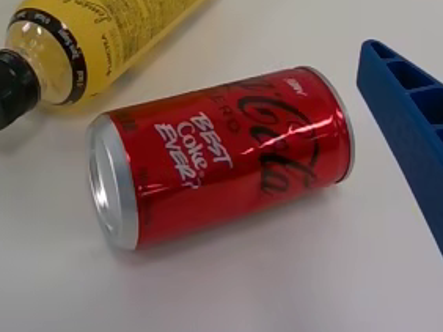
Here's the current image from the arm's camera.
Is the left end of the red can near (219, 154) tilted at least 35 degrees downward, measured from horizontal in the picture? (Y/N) N
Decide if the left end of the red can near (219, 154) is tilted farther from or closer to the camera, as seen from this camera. Closer
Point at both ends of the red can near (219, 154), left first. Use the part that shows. (93, 198) and (344, 110)
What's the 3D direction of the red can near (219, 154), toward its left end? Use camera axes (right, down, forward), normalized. [-0.87, 0.31, -0.39]
